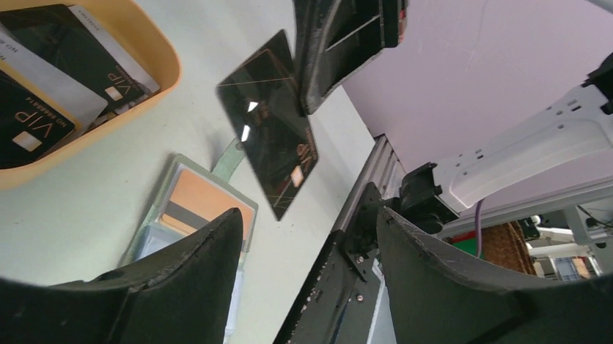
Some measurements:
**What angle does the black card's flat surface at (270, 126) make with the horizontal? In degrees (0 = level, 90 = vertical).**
32 deg

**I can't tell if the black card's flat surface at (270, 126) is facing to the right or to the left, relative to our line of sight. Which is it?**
Right

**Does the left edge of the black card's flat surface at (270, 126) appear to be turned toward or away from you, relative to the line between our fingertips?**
Toward

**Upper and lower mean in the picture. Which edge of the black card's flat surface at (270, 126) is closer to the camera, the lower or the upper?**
Upper

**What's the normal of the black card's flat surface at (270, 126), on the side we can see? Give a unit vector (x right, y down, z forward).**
[0.86, 0.18, -0.47]

